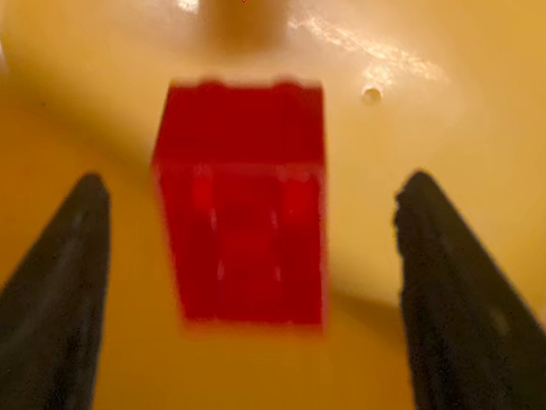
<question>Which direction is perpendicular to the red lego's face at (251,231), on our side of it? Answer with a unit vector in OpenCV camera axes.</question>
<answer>(0.00, 0.75, -0.66)</answer>
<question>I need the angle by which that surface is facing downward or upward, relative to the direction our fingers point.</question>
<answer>6 deg up</answer>
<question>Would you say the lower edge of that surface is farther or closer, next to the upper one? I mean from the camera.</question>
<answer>farther</answer>
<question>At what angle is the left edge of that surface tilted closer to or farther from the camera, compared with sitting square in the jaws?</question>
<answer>2 deg farther</answer>
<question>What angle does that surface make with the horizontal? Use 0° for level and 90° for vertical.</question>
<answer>7 deg</answer>
